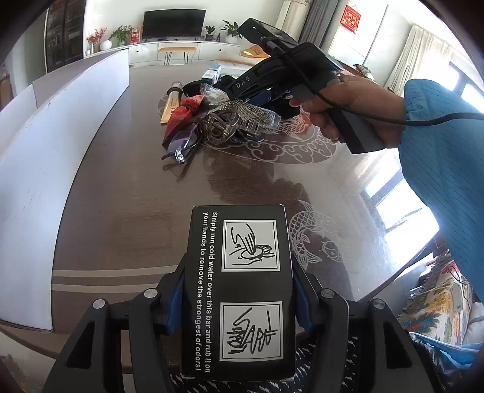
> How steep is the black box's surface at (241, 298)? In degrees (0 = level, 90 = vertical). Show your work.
Normal (right, down, forward): x=0.00, y=-0.59, z=-0.81
Up: x=0.23, y=-0.60, z=-0.76
Result: 13°
